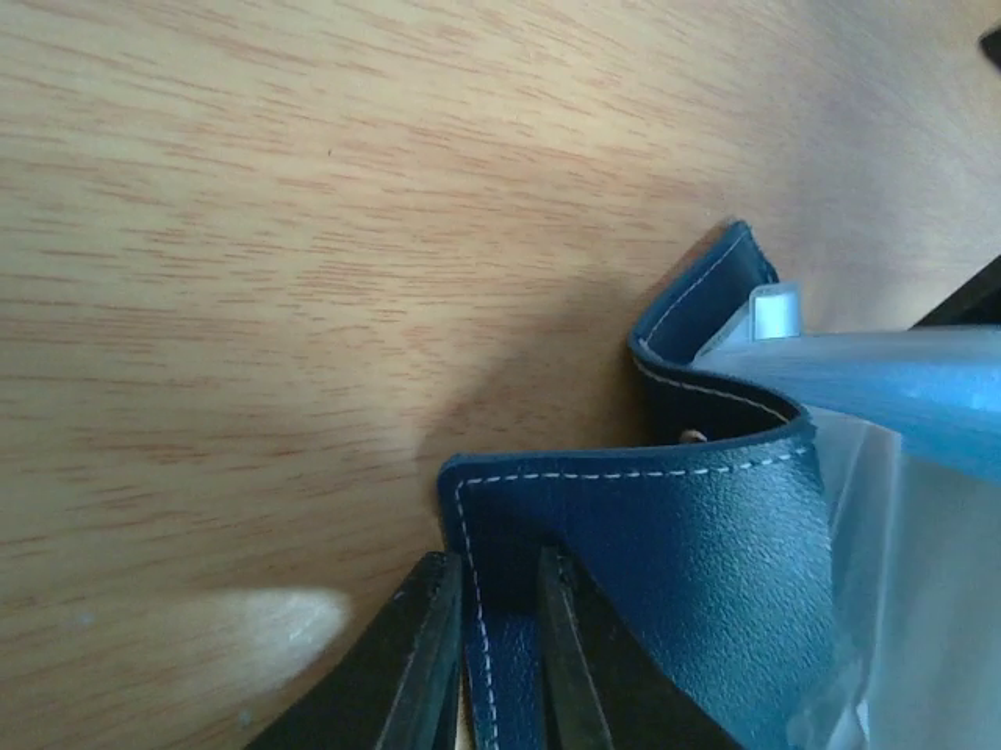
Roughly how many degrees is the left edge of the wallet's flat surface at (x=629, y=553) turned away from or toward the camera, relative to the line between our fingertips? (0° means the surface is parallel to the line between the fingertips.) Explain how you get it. Normal (right, down, forward): [-0.10, 0.12, -0.99]
Line between the fingertips: [1.00, 0.01, -0.01]
Result: 6 degrees away
